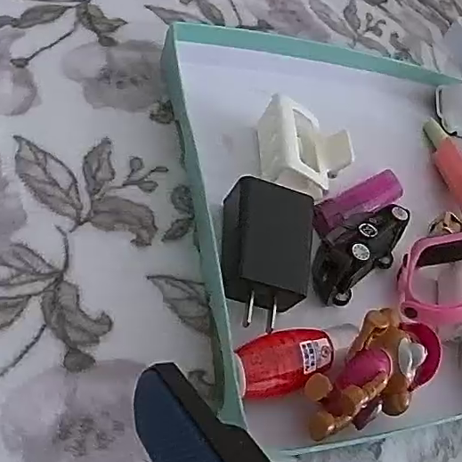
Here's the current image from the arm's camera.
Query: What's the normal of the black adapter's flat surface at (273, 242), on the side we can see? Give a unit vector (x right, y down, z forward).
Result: [0.38, -0.38, -0.84]
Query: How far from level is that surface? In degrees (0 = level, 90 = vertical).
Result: 6 degrees
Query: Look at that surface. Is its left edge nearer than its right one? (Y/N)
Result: Y
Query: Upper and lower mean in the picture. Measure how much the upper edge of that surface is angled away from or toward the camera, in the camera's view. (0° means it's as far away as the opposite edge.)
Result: 24 degrees away
